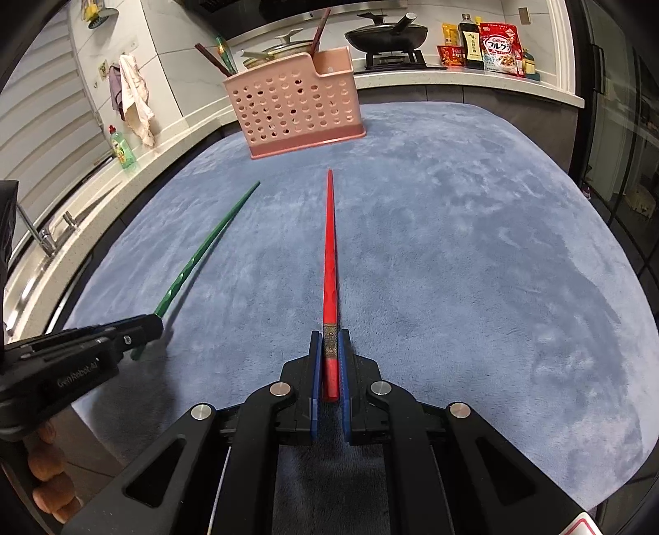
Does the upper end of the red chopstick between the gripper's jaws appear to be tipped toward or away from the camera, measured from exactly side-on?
away from the camera
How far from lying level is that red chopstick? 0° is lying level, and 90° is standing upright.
3°
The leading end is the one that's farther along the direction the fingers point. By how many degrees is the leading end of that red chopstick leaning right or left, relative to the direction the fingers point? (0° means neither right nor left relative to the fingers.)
0°
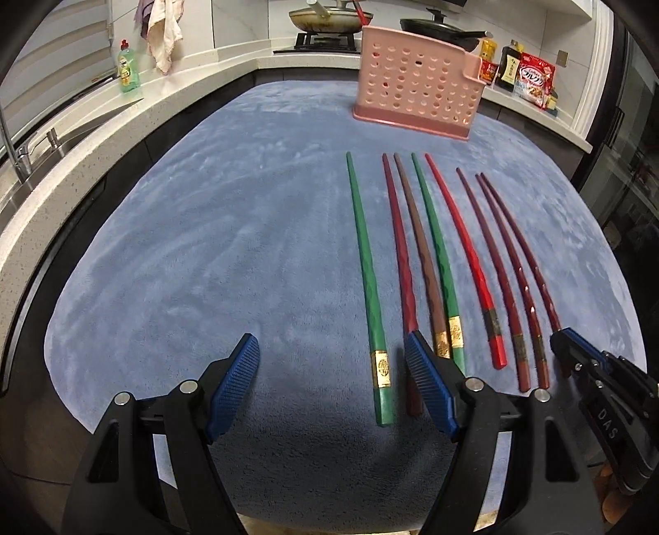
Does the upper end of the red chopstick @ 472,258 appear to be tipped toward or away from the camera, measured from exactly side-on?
away from the camera
